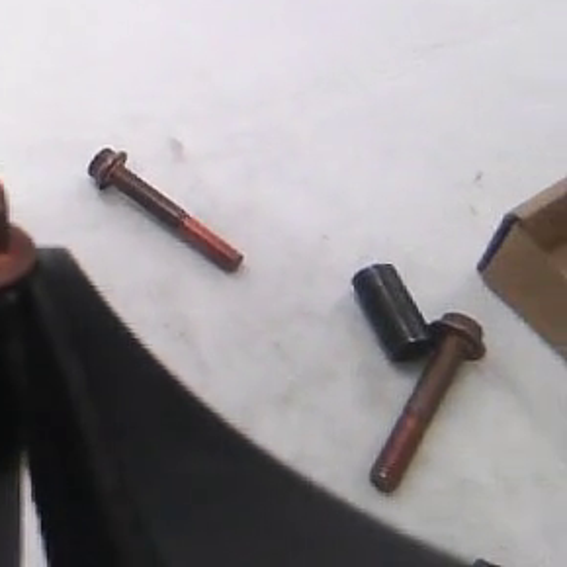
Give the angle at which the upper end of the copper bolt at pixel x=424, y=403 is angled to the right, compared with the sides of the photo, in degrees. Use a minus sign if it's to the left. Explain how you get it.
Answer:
Ends: upper x=470, y=317; lower x=379, y=489
Result: 28
